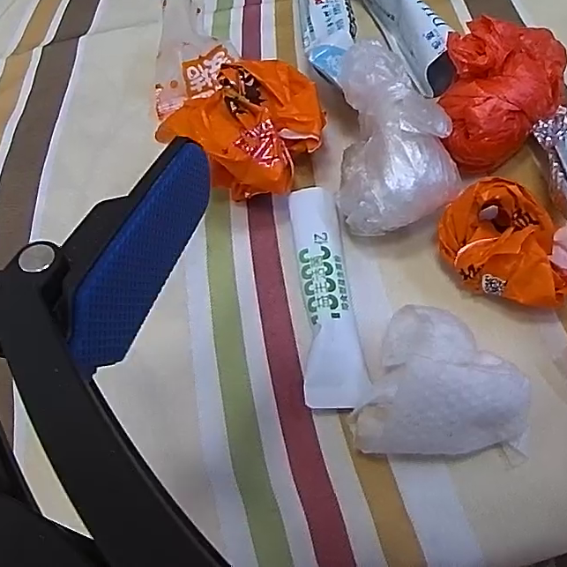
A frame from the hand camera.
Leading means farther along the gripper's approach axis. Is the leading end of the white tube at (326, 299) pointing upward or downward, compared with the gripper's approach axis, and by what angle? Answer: 21 degrees up
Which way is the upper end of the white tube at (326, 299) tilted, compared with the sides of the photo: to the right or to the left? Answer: left
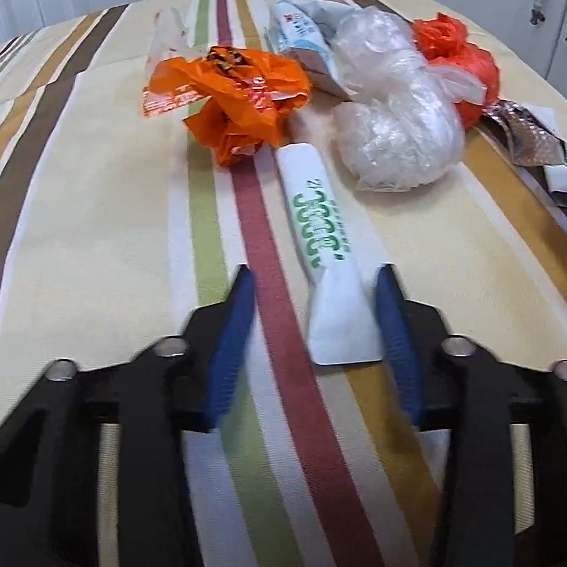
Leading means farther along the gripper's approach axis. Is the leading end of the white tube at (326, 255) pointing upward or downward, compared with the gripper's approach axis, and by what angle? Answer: 34 degrees up
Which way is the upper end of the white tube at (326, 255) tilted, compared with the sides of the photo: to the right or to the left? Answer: left
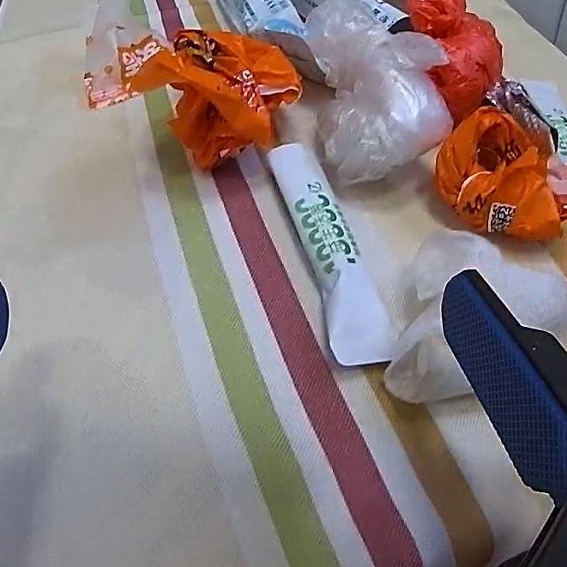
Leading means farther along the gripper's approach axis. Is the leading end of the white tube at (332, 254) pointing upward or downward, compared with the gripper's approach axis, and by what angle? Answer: 27 degrees up
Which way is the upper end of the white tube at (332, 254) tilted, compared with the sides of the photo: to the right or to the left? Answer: left
